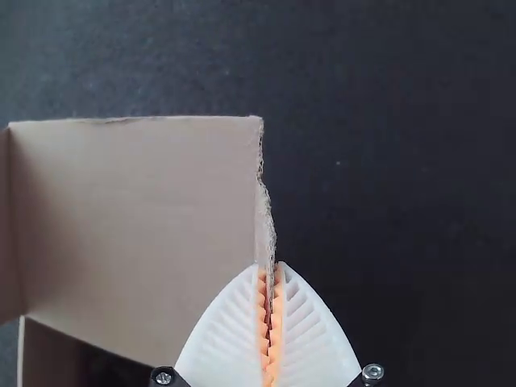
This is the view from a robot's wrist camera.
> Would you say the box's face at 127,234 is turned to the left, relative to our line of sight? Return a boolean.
true
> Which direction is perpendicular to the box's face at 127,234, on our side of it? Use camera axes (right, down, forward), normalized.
[-0.30, 0.06, -0.95]
